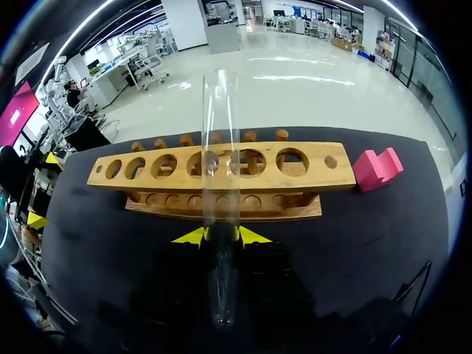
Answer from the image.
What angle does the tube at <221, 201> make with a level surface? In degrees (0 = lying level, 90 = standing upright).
27°.

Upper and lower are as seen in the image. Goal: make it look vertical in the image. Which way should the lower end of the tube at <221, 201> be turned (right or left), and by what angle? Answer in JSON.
{"turn": "left", "degrees": 1}

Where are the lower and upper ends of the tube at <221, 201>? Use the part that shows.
<223, 330> and <221, 70>

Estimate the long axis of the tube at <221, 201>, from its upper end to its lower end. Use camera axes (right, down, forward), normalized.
(0.01, 1.00, -0.05)

